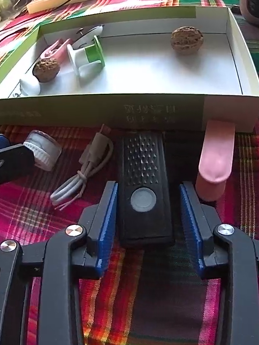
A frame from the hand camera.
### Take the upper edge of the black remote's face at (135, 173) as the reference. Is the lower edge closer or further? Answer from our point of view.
closer

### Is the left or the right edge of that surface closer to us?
right

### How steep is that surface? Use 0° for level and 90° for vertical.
2°

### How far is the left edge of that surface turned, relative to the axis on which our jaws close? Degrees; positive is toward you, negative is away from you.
-7

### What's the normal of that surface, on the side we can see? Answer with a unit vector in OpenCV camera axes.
(-0.18, -0.43, -0.89)

